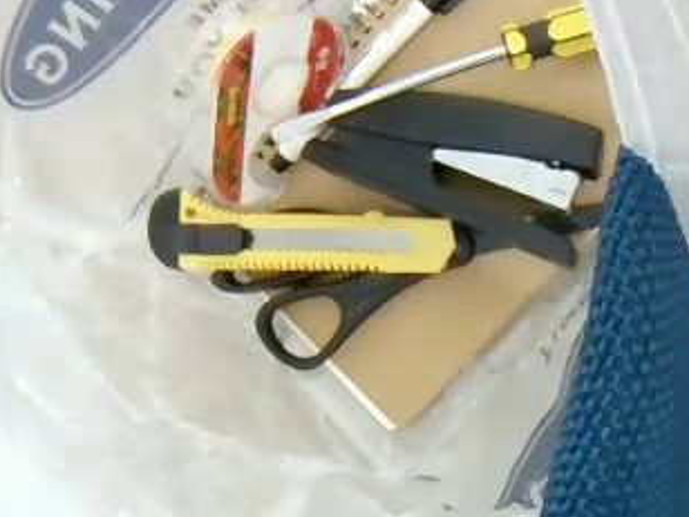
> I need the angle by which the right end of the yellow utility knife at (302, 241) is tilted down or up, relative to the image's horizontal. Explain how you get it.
Ends: right (457, 249); left (147, 238)
Result: 2 deg down.
